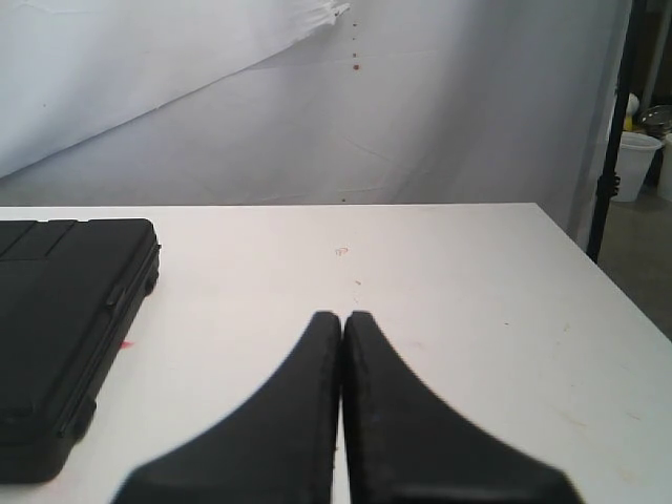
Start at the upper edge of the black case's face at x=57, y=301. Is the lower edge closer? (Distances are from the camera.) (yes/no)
yes
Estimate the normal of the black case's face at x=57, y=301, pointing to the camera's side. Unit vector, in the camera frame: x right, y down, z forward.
x=0.03, y=-0.88, z=-0.48
